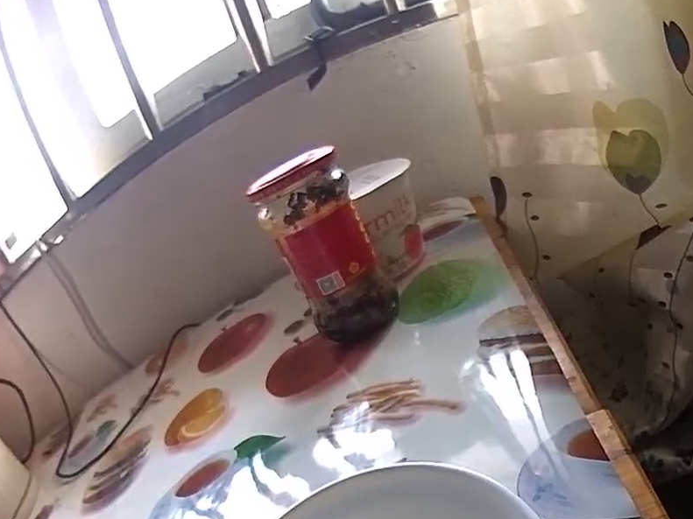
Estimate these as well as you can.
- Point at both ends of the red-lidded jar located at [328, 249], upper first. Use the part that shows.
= [289, 160] and [369, 338]
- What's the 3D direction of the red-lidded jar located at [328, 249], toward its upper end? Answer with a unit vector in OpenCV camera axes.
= x=-0.41, y=-0.87, z=-0.28
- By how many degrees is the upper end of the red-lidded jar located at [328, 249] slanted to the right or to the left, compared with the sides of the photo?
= to the left by 24 degrees
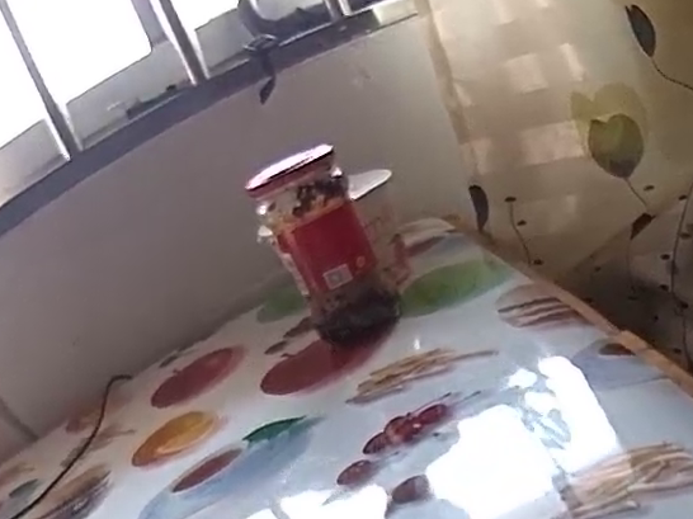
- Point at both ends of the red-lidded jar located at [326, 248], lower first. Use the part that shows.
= [368, 337] and [284, 158]
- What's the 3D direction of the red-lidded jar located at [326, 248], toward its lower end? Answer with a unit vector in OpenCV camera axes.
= x=0.41, y=0.88, z=0.22
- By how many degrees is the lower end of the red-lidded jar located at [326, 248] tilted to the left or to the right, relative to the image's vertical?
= to the right by 25 degrees
